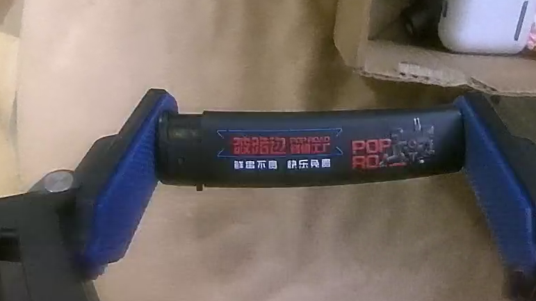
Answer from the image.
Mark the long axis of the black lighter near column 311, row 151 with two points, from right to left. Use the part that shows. column 467, row 140 and column 154, row 146
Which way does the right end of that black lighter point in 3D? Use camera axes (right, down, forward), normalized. x=1.00, y=0.00, z=-0.03
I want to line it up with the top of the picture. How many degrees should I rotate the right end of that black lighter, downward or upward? Turn it down by 1°.
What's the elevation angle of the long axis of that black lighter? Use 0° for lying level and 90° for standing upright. 3°.
